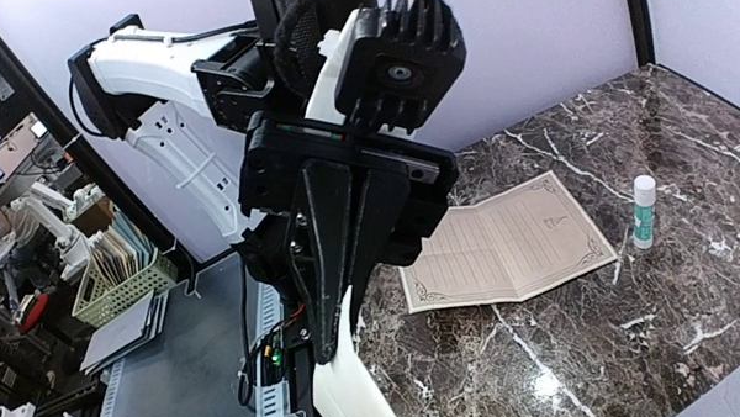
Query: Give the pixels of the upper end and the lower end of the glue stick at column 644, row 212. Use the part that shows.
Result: column 645, row 175 and column 641, row 249
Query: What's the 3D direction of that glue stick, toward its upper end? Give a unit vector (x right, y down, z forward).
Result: x=-0.40, y=-0.72, z=-0.56
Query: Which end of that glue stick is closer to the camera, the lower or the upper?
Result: the upper end
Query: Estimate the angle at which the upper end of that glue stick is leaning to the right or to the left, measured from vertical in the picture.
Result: to the right by 3 deg
